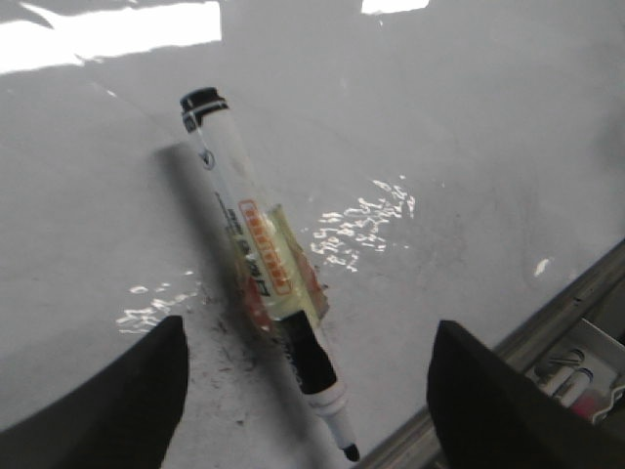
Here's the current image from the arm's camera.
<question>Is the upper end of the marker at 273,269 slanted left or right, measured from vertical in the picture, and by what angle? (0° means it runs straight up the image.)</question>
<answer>23 degrees left</answer>
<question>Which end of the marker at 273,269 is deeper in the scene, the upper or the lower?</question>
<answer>Lower</answer>
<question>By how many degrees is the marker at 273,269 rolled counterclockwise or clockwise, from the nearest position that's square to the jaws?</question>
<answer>25 degrees counterclockwise</answer>
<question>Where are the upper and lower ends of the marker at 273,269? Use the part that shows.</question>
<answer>195,90 and 355,461</answer>
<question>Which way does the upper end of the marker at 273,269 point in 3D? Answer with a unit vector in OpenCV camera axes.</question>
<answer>[-0.38, -0.91, -0.15]</answer>
